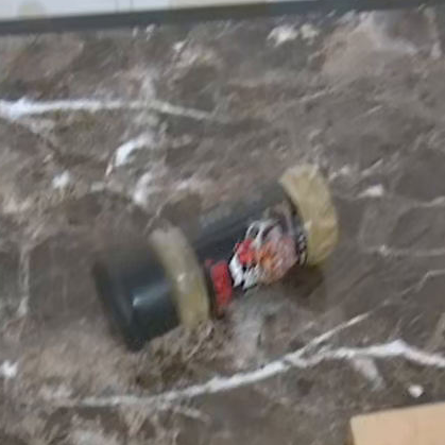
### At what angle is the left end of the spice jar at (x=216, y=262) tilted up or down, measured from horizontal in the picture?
down by 26 degrees

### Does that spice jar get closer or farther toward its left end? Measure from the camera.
closer

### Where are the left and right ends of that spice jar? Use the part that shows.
(x=104, y=316) and (x=334, y=206)

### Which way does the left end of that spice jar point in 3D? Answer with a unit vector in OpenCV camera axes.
[-0.89, 0.36, -0.27]

